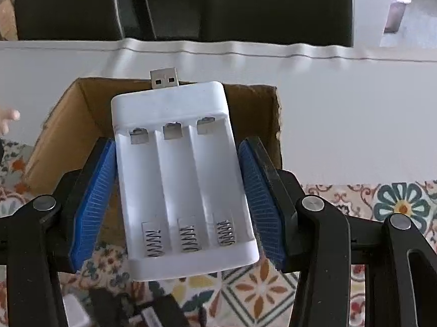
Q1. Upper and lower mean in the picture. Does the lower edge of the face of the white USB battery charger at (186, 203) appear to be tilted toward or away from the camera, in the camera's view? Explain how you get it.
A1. Normal (right, down, forward): [0.07, -0.33, -0.94]
Result: toward the camera

